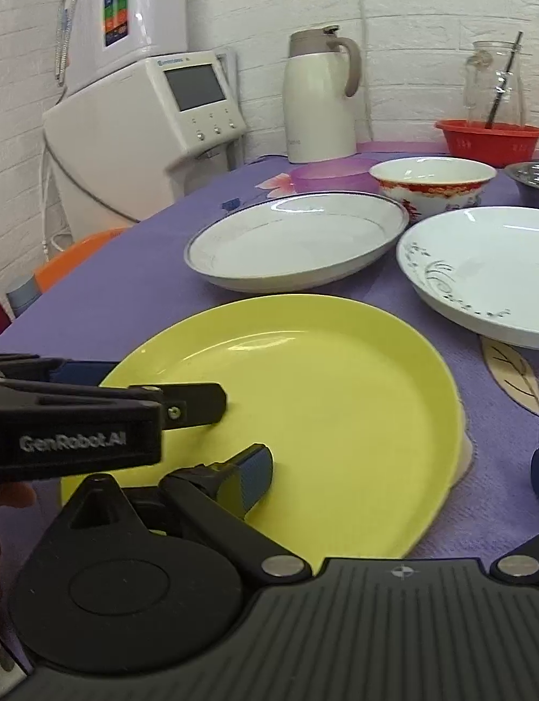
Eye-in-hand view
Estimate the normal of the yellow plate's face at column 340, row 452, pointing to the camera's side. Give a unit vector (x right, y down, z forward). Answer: (-0.29, -0.77, -0.57)
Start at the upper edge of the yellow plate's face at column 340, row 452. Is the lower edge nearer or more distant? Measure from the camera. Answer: nearer
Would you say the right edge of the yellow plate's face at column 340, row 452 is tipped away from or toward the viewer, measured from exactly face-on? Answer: toward
